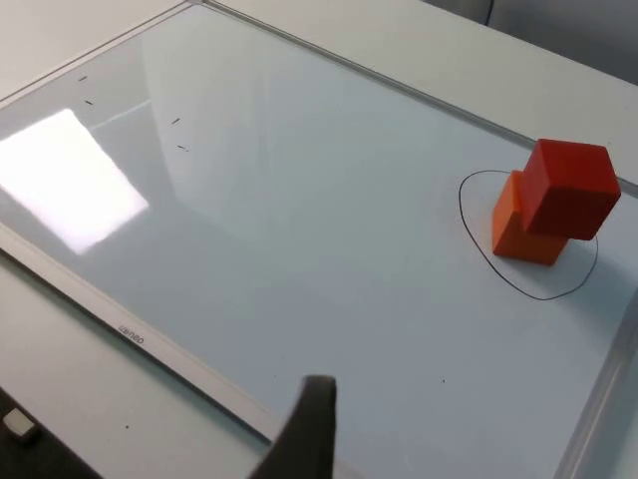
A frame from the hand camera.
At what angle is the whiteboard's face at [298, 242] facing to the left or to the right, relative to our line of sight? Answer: To the right by 3°.
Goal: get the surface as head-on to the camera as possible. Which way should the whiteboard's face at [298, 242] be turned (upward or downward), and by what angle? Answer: Turn it downward by 42°.
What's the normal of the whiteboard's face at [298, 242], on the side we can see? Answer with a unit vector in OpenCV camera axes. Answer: (0.07, -0.67, -0.74)
